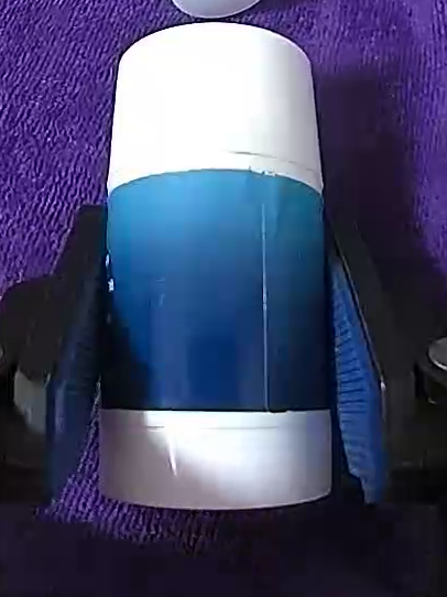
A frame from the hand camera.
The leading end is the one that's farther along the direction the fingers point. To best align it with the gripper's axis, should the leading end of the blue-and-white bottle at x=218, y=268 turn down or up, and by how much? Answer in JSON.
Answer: {"turn": "down", "degrees": 45}
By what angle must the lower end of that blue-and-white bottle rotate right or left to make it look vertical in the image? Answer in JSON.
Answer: {"turn": "left", "degrees": 2}
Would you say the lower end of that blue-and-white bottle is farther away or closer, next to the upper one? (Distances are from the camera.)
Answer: Closer.
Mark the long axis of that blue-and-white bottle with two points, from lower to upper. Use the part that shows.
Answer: x=226, y=511 and x=211, y=22
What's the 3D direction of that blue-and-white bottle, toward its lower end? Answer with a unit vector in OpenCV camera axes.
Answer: [0.03, 0.99, -0.16]
